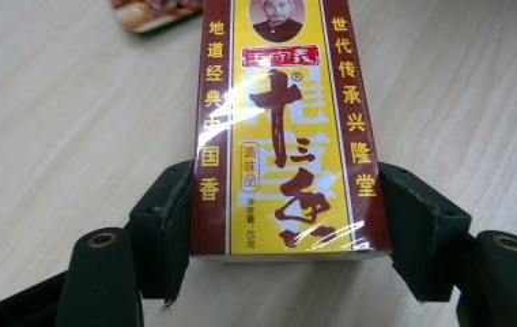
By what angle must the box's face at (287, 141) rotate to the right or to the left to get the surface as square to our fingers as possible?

Turn it 2 degrees right

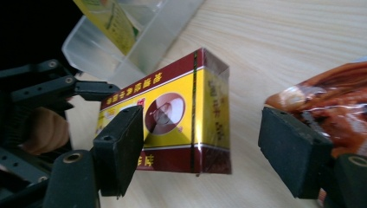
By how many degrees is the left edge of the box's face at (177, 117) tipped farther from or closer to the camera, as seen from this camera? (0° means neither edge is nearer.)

45 degrees farther

